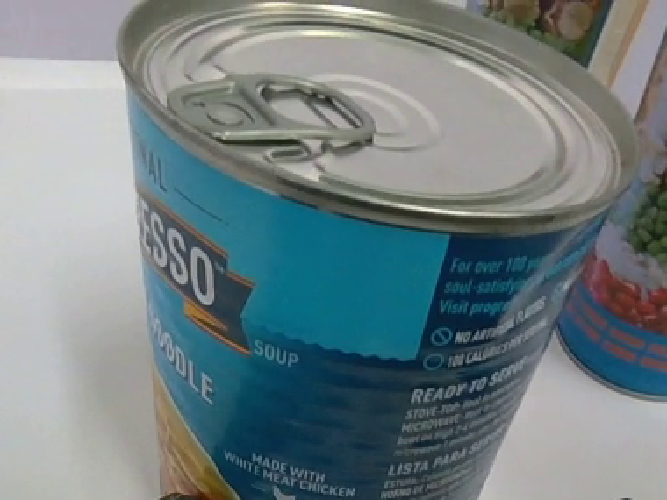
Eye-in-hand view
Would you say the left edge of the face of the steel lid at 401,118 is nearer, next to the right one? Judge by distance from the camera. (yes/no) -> yes
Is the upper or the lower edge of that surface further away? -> the upper edge
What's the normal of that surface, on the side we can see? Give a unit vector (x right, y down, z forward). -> x=0.14, y=-0.81, z=-0.58
